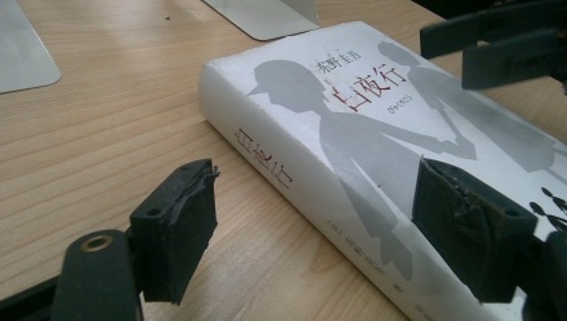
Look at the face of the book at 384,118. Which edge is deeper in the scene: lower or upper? the upper edge
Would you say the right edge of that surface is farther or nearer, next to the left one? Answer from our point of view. farther
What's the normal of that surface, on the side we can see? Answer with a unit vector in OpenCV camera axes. x=0.21, y=-0.62, z=-0.76
